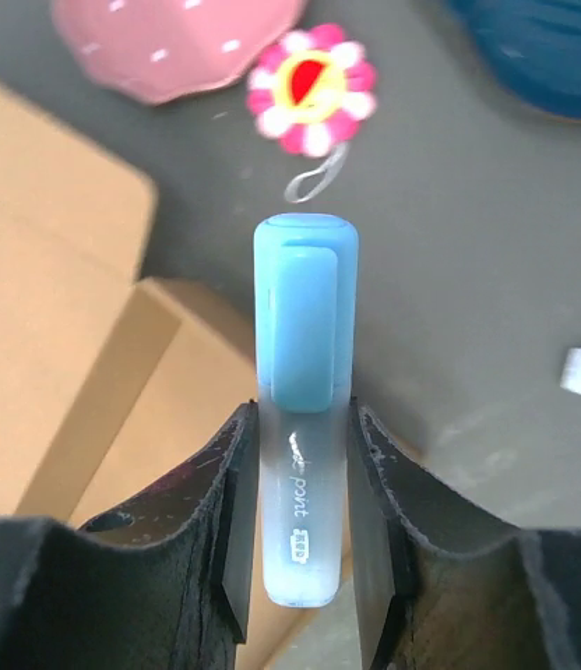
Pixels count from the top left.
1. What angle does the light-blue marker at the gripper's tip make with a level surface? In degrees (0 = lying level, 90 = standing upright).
18°
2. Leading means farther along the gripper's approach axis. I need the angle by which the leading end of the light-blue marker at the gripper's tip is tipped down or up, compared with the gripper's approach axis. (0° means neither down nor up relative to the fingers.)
64° up
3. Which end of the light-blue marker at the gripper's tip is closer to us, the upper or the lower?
The upper end
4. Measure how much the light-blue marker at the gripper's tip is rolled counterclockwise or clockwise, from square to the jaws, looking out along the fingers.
0°
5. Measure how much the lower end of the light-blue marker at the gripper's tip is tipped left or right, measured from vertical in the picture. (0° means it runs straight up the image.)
0°
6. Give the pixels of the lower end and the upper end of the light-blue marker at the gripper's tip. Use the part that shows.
(301, 606) and (304, 214)
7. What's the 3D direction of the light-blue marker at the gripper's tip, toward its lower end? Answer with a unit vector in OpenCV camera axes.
(0.00, 0.92, 0.39)
